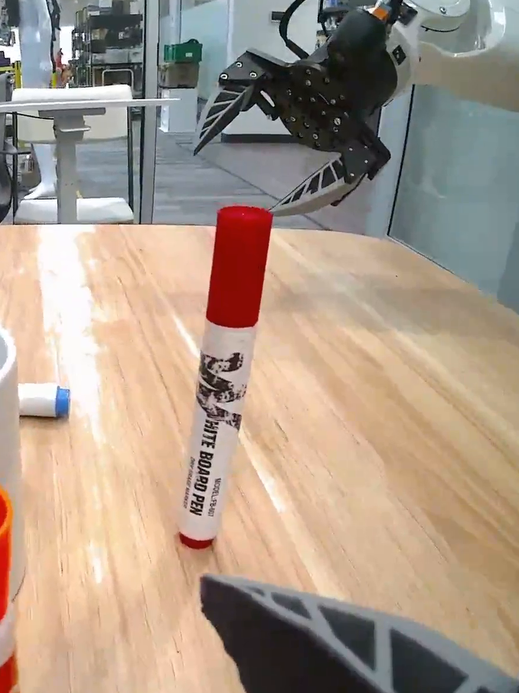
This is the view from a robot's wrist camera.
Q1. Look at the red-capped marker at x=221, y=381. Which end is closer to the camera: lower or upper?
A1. the upper end

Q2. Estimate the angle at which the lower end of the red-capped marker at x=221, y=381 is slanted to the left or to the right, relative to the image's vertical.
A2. 8 deg to the left

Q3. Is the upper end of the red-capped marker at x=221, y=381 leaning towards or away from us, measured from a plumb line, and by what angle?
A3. 2 deg away from us

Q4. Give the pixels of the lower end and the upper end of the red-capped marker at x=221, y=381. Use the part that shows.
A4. x=195, y=548 and x=245, y=206

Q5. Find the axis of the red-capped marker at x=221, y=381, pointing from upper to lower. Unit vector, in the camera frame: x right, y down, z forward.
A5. (-0.14, 0.92, 0.38)

